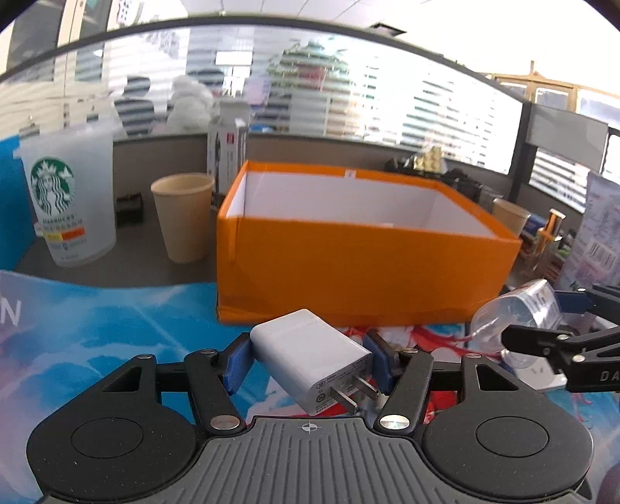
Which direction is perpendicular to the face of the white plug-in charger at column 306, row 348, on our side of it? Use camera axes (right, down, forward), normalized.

(-0.07, -0.91, -0.40)

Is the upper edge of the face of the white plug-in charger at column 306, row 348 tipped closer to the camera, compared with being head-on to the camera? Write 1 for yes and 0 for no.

0

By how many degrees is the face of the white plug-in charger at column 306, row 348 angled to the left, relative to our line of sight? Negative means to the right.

6

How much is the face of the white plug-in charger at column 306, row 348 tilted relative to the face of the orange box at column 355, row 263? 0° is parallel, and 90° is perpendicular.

83°.

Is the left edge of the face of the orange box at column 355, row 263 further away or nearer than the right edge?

Nearer.

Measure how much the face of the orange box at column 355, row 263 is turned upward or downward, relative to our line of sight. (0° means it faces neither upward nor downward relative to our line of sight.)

Down by 33°.

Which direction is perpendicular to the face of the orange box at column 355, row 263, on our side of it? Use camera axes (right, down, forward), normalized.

(0.11, 0.50, -0.86)

